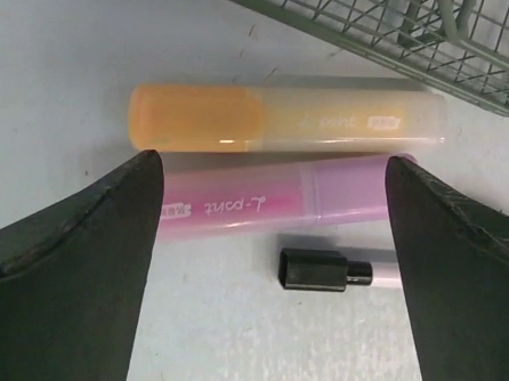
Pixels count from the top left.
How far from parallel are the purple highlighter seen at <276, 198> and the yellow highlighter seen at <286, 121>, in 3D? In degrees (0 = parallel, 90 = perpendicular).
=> 7°.
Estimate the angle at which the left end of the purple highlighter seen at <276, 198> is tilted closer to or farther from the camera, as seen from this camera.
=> Closer by 9°.
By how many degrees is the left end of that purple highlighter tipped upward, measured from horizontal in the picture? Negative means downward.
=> -7
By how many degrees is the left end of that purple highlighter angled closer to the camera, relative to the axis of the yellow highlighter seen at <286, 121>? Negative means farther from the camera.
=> -5
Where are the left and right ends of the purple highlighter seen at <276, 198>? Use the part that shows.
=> <156, 212> and <395, 184>
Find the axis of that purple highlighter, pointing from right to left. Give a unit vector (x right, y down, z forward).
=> (-0.99, 0.11, -0.10)
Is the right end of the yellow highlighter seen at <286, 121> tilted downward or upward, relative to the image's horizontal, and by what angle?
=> 0°.
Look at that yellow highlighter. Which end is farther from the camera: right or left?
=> Right.
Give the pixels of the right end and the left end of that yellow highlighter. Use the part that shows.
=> <445, 121> and <129, 120>
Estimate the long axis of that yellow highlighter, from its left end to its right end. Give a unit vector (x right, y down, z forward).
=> (0.98, -0.03, 0.19)
